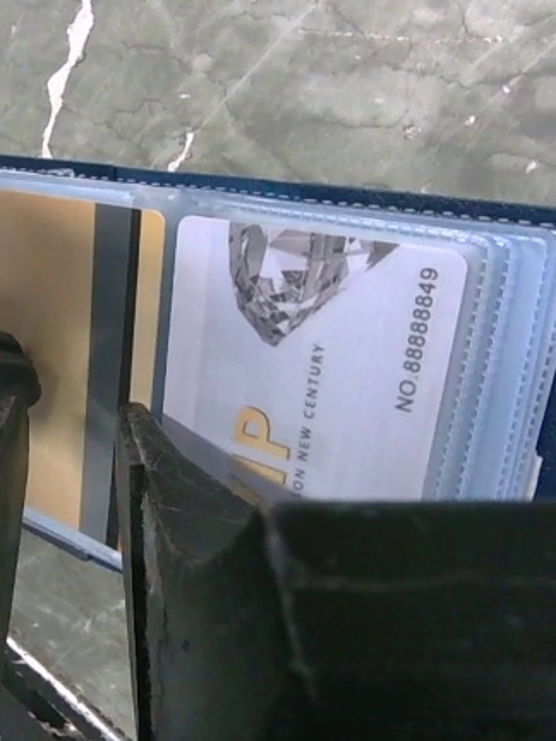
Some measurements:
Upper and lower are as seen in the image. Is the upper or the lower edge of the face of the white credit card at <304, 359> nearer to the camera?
Upper
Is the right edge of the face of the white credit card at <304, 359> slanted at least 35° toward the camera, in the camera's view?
No
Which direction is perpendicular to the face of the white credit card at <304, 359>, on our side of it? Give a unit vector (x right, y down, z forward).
[-0.41, 0.22, -0.88]
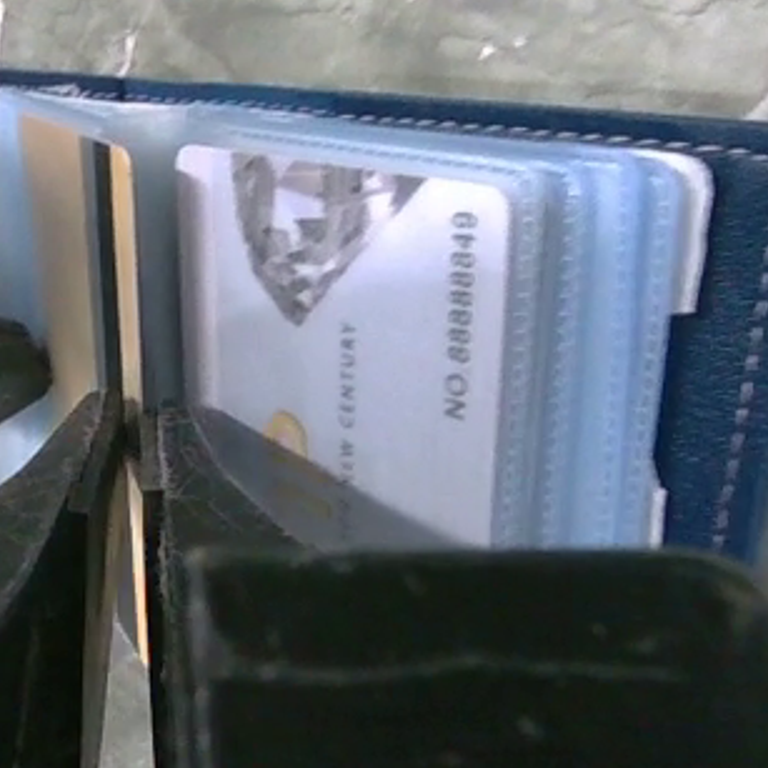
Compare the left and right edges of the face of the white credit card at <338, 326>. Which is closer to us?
Right
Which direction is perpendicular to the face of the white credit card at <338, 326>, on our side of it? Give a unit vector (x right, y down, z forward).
[-0.61, 0.33, -0.72]
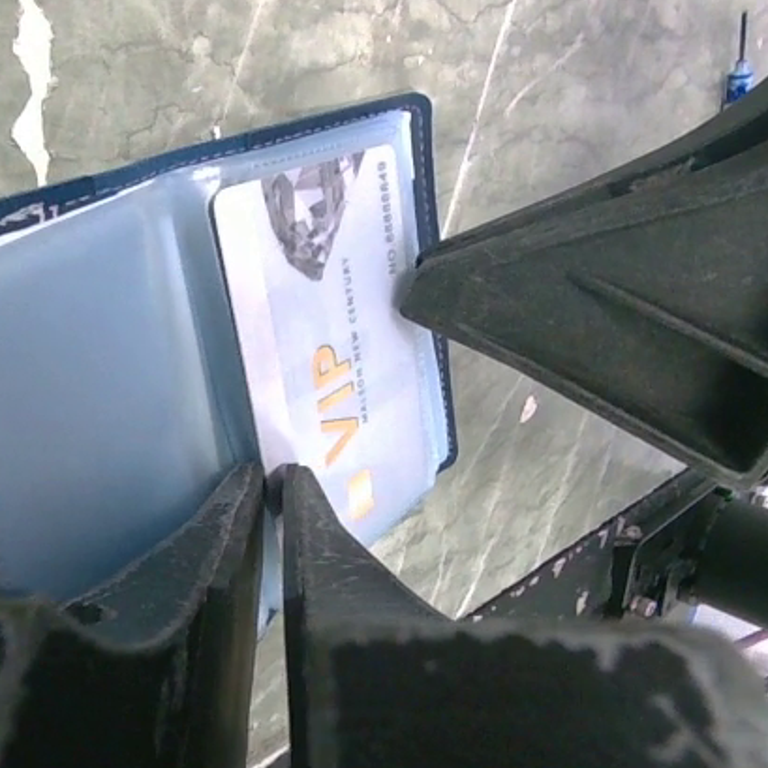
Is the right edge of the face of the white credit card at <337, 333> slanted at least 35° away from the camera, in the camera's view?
Yes
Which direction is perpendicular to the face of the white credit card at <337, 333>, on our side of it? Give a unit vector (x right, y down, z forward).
[0.81, 0.18, -0.56]
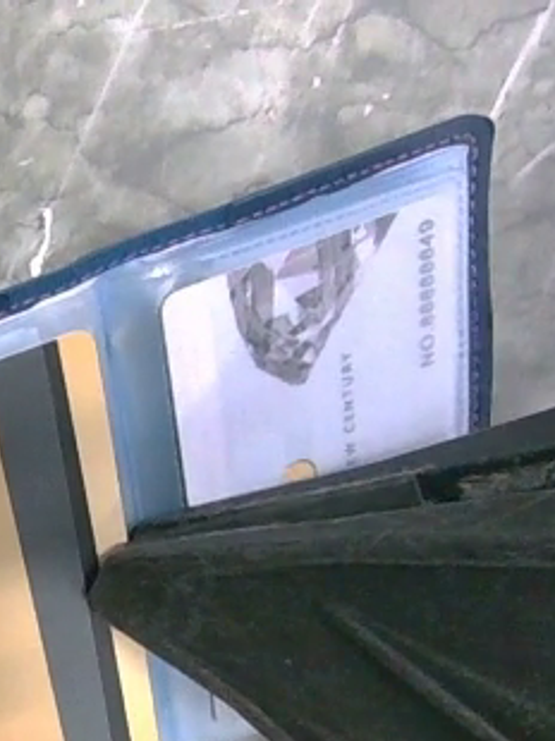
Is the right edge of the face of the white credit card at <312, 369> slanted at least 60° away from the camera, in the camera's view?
No
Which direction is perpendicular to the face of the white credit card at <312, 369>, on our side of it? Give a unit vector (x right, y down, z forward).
[0.64, 0.10, -0.77]
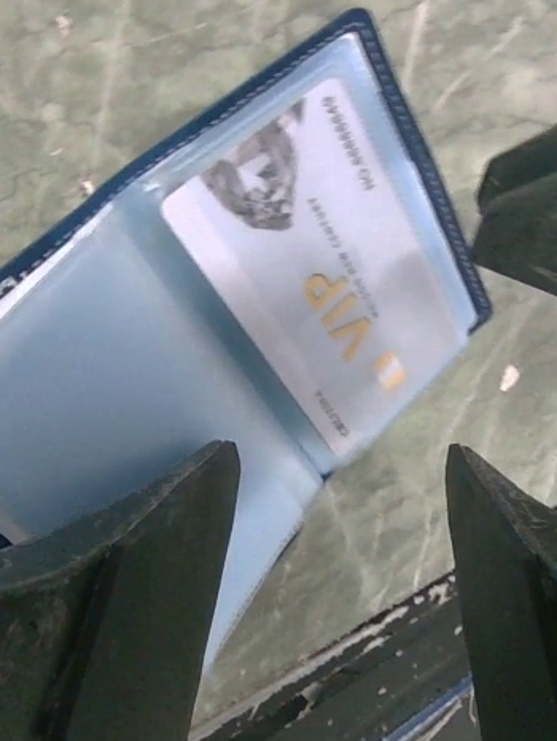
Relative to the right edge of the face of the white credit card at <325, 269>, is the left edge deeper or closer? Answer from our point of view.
Closer
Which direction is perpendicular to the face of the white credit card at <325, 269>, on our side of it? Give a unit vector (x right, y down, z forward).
[0.51, 0.23, -0.83]
